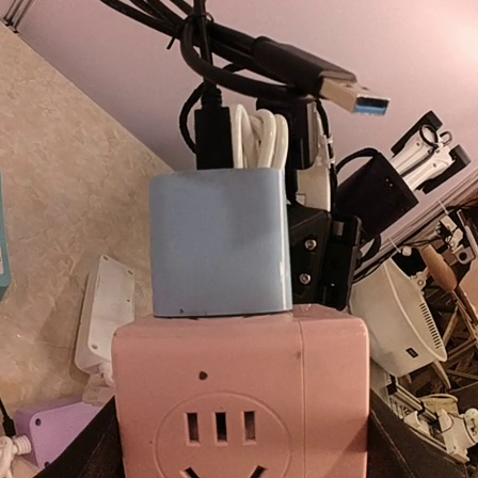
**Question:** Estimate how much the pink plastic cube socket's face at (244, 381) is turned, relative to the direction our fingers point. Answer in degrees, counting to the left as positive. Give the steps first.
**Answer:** Normal (right, down, forward): x=0.03, y=-0.12, z=-0.99
Fingers: x=-0.01, y=-0.48, z=0.88
Result: -3

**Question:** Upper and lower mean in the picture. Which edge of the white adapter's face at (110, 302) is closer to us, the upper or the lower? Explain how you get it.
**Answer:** Normal (right, down, forward): x=0.68, y=-0.60, z=-0.42
Result: lower

